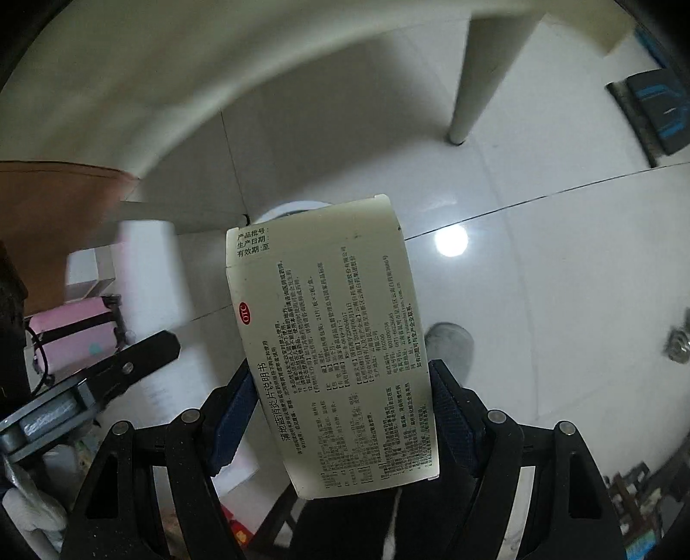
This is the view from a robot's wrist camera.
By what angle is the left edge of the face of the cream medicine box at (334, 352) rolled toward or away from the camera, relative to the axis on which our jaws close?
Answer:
0°
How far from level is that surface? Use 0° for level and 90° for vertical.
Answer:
16°
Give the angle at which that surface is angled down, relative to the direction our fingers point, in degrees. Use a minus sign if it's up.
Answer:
-13
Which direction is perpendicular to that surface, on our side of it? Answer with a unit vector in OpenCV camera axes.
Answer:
(0.01, -0.02, -1.00)
